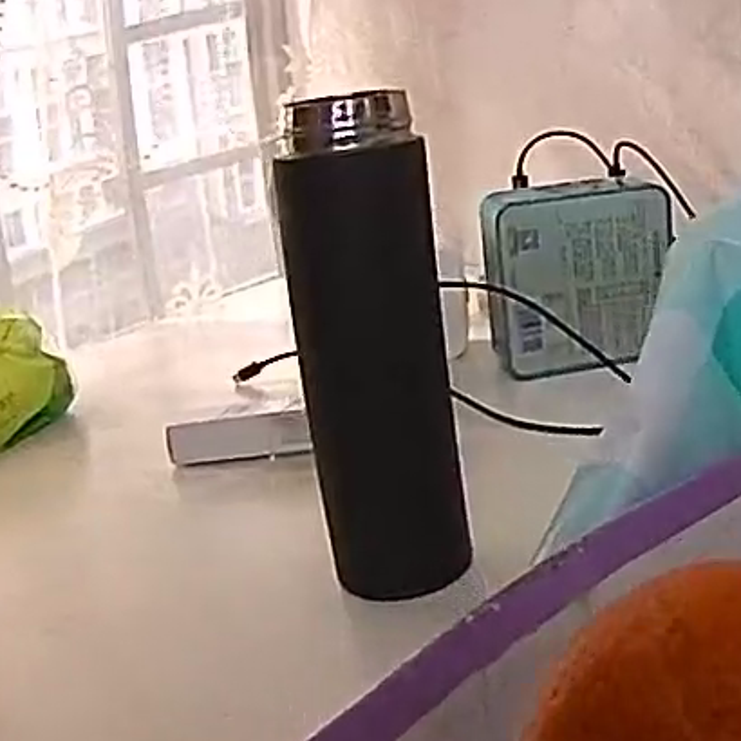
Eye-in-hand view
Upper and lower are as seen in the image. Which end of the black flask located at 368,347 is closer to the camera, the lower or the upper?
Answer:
upper
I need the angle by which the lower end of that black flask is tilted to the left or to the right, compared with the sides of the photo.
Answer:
7 degrees right
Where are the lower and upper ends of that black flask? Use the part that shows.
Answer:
406,600 and 342,93
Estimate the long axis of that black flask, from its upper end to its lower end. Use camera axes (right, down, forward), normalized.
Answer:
x=0.13, y=0.95, z=0.29
